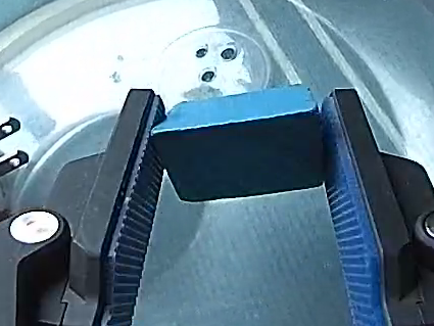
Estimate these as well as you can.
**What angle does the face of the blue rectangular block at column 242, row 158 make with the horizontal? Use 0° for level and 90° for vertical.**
76°

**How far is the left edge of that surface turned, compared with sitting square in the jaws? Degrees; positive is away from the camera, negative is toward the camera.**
0

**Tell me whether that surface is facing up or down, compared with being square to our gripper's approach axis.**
down

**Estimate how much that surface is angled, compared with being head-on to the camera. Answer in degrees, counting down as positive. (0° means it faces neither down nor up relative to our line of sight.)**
50

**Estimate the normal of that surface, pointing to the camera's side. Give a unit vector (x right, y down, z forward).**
[-0.03, 0.77, -0.64]

